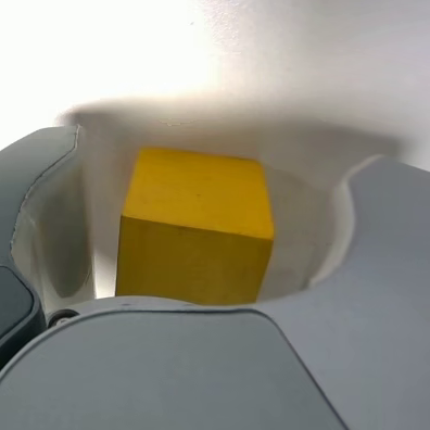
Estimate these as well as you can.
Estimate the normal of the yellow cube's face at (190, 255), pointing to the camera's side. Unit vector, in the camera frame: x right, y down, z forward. (0.04, 0.49, -0.87)
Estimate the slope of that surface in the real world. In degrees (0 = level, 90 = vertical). 8°.
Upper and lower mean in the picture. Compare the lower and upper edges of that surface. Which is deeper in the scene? The lower edge.
